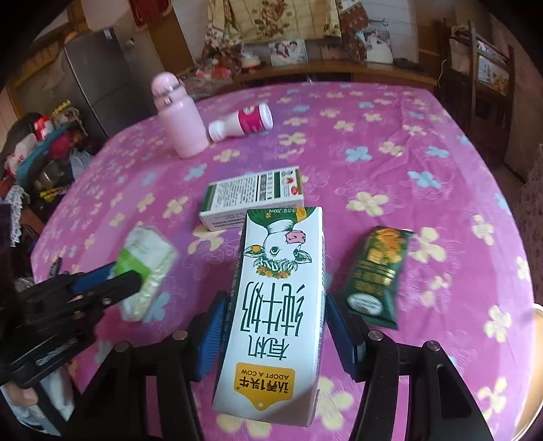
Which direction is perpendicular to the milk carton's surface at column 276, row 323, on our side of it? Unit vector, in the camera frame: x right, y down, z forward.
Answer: x=-0.17, y=-0.59, z=-0.79
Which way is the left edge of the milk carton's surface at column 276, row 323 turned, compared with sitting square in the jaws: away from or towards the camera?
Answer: Away
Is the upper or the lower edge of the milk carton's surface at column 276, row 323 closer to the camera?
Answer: Lower
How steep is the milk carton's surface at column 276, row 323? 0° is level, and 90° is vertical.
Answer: 5 degrees
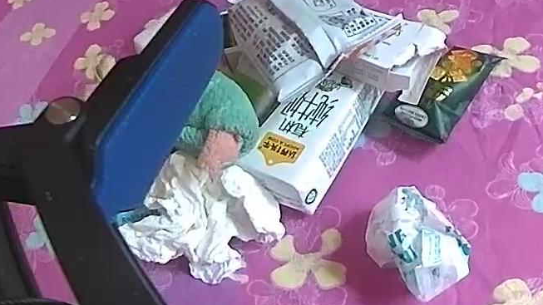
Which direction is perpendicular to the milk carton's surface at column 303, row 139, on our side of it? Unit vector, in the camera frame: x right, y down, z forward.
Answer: x=-0.22, y=-0.53, z=-0.82
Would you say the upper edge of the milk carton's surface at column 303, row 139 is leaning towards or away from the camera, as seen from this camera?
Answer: Away
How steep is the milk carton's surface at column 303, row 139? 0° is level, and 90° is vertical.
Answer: 2 degrees
